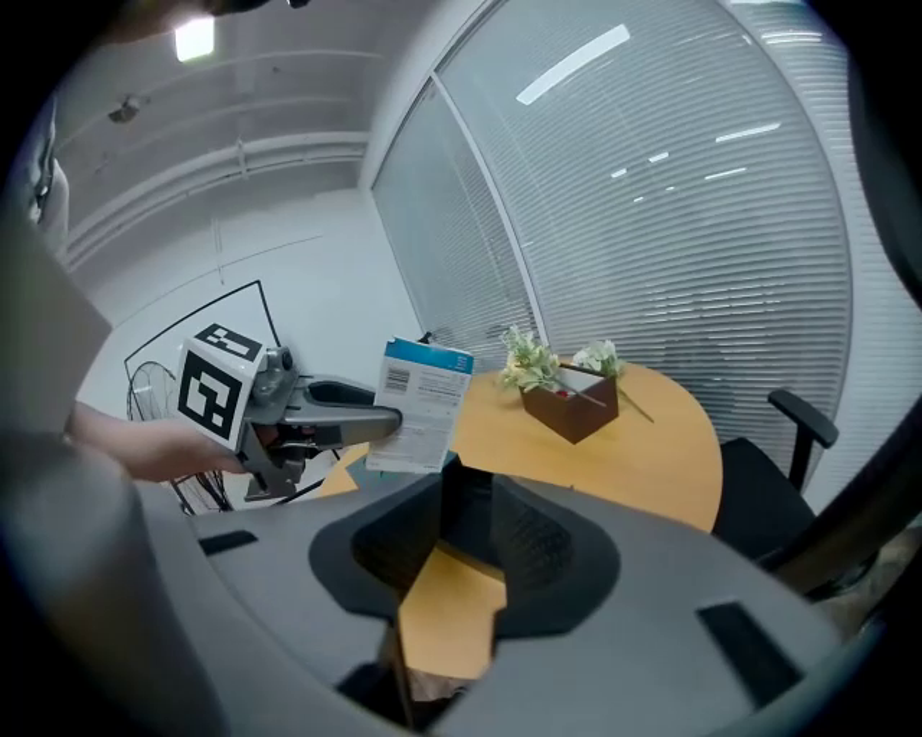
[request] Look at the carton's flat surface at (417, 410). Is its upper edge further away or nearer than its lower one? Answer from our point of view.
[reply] Nearer
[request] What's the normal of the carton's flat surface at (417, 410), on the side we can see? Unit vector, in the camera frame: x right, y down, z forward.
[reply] [0.16, 0.23, -0.96]
